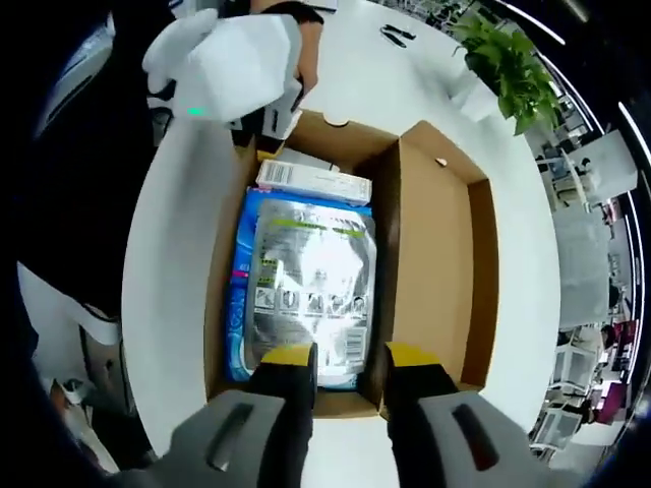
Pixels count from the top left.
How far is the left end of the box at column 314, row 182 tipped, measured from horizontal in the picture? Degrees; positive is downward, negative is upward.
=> -12
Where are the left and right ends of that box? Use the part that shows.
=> column 258, row 172 and column 371, row 195
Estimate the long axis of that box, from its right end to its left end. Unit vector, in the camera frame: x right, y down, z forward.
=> x=-0.96, y=-0.15, z=-0.22
